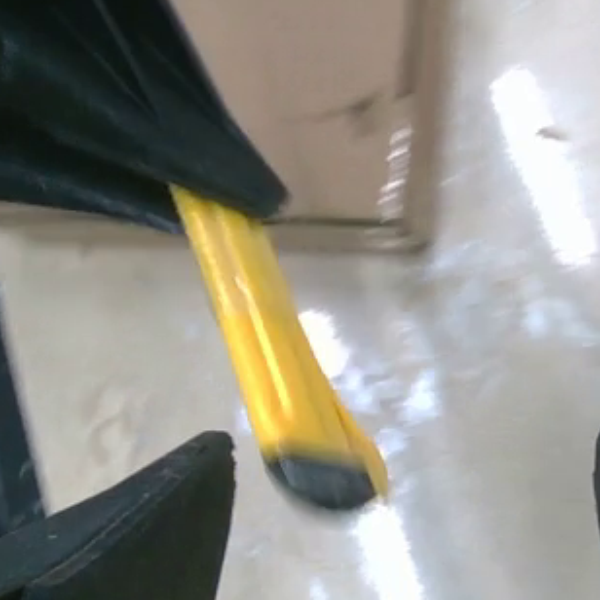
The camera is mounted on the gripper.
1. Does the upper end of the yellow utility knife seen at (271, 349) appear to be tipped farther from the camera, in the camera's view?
Yes
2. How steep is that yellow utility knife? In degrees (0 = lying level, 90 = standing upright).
5°
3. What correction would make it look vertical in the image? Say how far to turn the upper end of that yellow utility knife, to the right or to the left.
Turn it right by 23°
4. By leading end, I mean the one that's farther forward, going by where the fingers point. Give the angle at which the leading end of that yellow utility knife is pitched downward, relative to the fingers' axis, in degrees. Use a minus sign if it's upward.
-21
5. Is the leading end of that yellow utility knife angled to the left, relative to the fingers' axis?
Yes
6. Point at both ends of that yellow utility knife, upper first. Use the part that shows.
(198, 176) and (342, 516)
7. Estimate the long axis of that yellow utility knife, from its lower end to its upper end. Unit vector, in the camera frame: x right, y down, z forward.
(-0.37, -0.83, 0.41)
